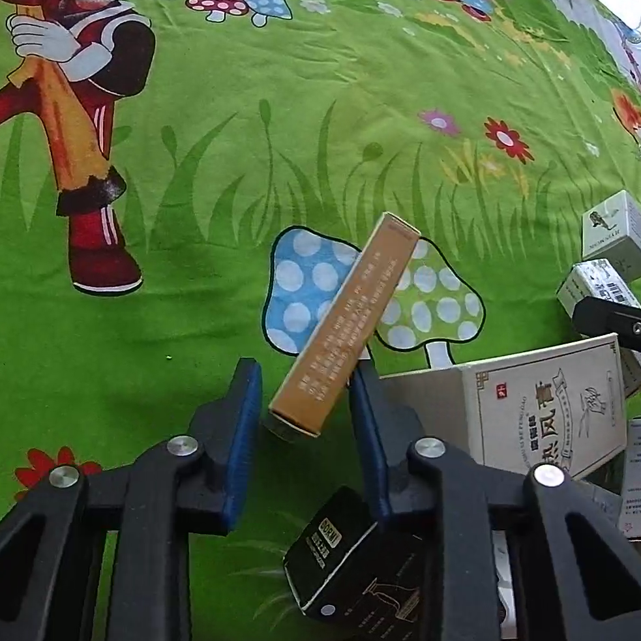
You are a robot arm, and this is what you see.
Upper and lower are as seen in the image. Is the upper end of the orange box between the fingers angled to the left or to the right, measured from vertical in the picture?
to the right

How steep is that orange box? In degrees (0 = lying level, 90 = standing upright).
0°

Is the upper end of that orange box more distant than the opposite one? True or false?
true

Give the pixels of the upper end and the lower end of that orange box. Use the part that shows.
403,219 and 289,427

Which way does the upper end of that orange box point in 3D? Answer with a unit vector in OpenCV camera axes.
(0.47, -0.81, 0.36)

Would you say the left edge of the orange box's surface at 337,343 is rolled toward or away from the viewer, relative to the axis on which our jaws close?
toward the viewer

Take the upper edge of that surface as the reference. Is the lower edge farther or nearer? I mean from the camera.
nearer

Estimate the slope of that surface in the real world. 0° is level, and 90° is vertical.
7°

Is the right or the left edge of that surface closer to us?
the left edge

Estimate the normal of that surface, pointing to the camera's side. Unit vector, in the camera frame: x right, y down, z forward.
(0.23, -0.29, -0.93)

